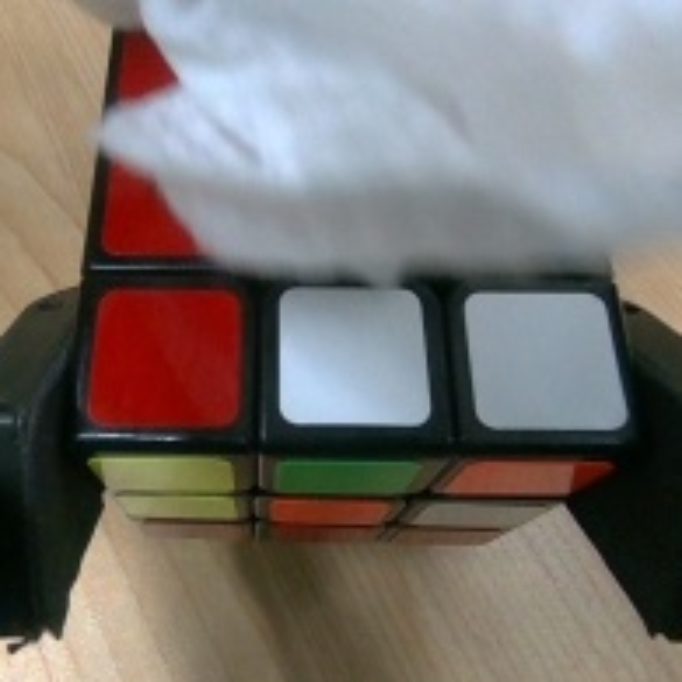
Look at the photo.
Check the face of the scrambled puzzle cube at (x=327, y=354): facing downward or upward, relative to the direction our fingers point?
up

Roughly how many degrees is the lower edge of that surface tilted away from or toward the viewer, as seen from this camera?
toward by 19 deg

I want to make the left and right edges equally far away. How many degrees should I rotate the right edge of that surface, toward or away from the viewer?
turn it toward the viewer by 5 deg

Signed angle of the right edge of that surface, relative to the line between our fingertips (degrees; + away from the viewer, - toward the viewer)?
-1

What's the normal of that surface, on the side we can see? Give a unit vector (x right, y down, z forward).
[0.09, -0.35, -0.93]

